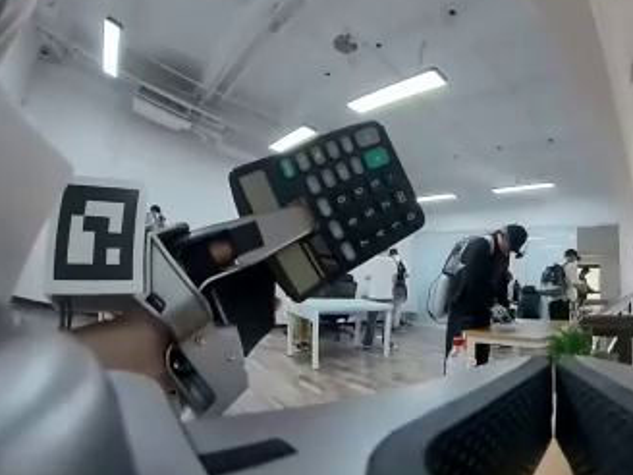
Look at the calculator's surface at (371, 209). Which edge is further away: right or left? the right edge
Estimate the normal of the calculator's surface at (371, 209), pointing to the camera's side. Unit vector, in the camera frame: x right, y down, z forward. [0.19, 0.05, -0.98]
